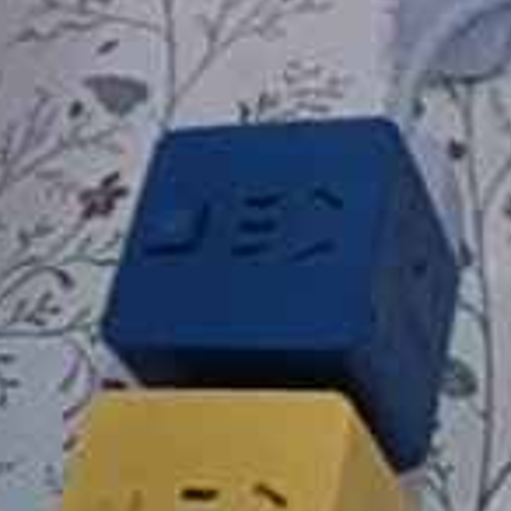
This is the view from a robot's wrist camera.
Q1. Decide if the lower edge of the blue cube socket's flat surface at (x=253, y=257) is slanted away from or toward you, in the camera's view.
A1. Toward me.

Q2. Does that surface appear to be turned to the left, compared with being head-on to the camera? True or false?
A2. True.

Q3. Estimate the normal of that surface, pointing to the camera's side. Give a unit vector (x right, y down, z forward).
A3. [-0.36, -0.54, -0.76]

